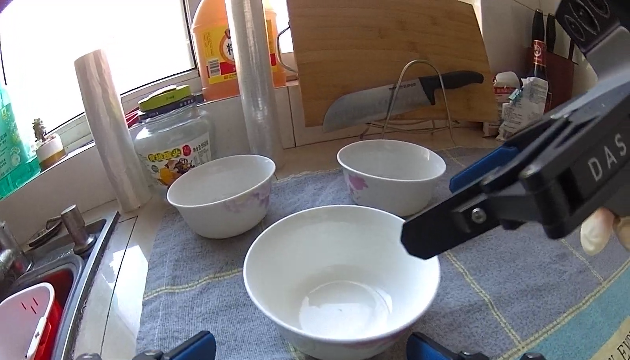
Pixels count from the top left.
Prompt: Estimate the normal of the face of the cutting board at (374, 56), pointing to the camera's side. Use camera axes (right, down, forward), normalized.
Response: x=0.15, y=0.04, z=-0.99

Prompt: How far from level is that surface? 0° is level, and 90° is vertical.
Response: 68°

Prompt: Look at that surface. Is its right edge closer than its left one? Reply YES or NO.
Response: NO

